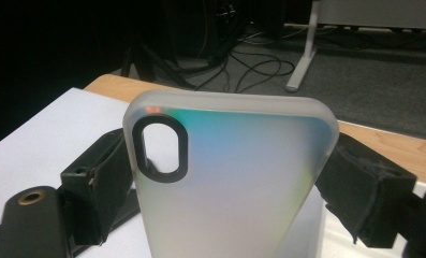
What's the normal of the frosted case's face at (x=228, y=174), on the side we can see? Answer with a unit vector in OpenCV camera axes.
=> (0.01, 0.54, -0.84)
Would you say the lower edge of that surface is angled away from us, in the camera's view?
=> yes
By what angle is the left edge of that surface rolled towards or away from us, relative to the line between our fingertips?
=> away from us by 2 degrees
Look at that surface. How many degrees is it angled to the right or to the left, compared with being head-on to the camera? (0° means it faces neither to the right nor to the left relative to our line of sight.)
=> to the right by 5 degrees
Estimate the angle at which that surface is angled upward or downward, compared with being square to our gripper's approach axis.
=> downward by 15 degrees
